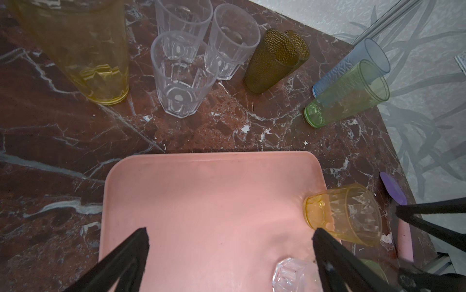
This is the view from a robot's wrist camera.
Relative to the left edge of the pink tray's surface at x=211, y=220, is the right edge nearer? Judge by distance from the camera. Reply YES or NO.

NO

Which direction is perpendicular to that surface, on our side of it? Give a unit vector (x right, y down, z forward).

(0.40, -0.31, -0.86)

